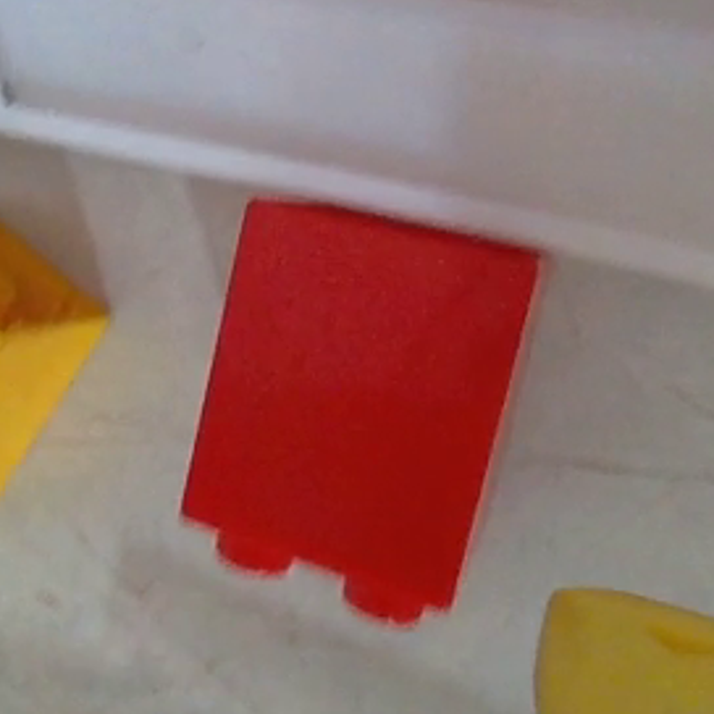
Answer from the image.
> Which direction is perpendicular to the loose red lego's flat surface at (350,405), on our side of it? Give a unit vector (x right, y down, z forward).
x=-0.23, y=0.13, z=-0.96
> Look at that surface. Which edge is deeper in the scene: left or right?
left
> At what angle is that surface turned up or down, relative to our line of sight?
10 deg down
